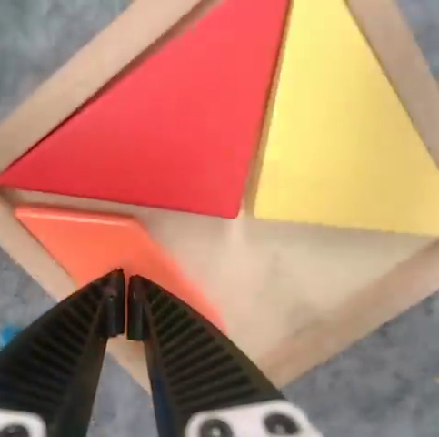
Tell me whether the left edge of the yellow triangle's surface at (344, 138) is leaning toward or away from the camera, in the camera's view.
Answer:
Toward
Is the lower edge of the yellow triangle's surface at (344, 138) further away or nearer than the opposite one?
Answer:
Further away
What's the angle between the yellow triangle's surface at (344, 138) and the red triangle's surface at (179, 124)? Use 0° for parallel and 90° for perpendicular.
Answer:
1 degree
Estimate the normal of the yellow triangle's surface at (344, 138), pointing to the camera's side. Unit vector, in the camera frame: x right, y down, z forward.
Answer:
x=0.22, y=0.31, z=-0.92
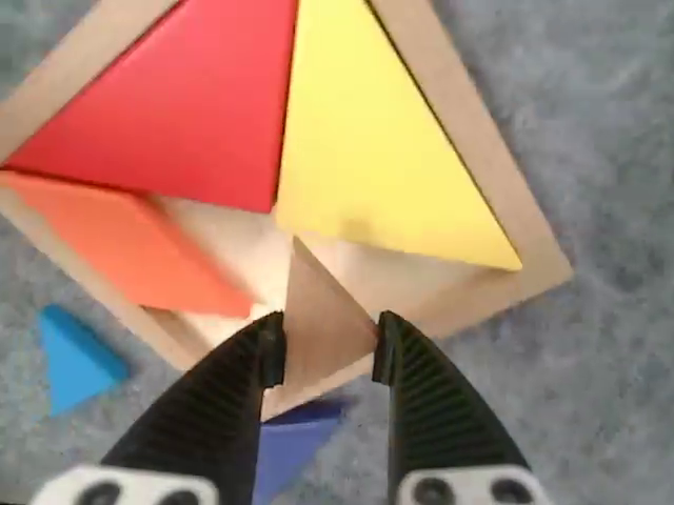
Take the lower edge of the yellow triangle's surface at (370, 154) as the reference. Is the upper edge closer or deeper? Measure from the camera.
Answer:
Closer
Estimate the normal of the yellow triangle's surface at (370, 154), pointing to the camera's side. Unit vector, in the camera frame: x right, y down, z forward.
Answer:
x=-0.02, y=0.49, z=-0.87
